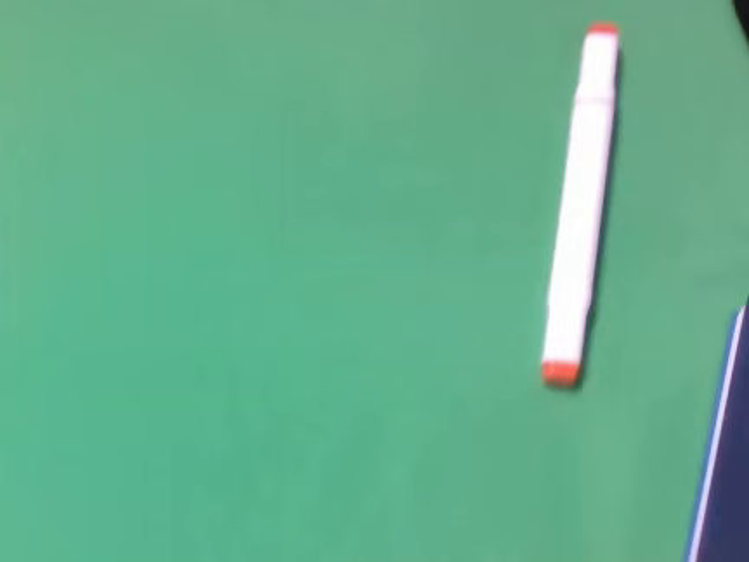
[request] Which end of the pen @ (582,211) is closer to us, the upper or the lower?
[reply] Lower.
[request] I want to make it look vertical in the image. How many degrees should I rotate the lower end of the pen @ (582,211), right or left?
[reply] Turn it 8 degrees right.
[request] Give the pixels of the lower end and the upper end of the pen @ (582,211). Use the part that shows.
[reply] (557,386) and (607,23)
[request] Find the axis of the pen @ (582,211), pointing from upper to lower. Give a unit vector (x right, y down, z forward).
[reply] x=-0.15, y=0.91, z=-0.39
